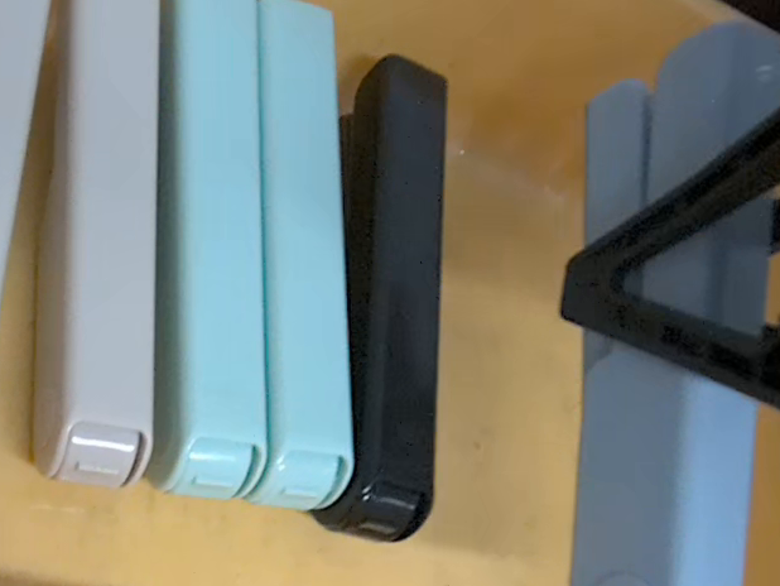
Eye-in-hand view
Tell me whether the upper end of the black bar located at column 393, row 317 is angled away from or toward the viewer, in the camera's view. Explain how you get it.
Ends: upper column 392, row 56; lower column 394, row 542
Axis, lower to upper (right, down, forward): (-0.06, -0.87, 0.49)
Result: away from the viewer

